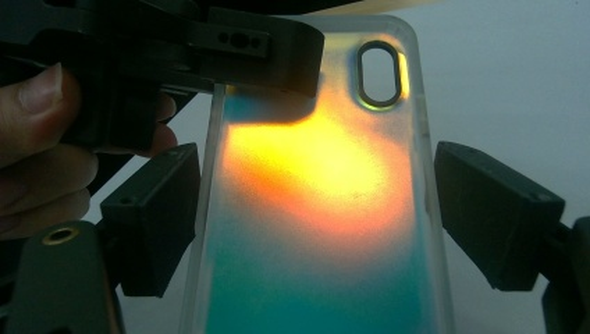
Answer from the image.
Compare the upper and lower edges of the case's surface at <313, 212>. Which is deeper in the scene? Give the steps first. Normal (right, down, forward): (-0.05, -0.37, -0.93)
Result: the upper edge
